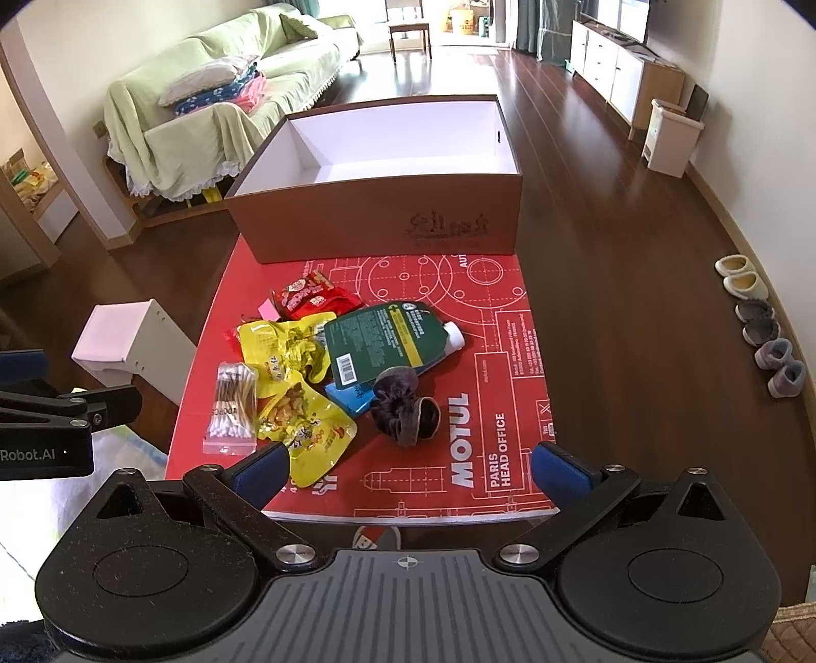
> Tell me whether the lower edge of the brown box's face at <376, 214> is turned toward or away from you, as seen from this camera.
Away.
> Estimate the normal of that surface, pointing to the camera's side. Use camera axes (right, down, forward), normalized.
[-0.07, 0.83, -0.56]
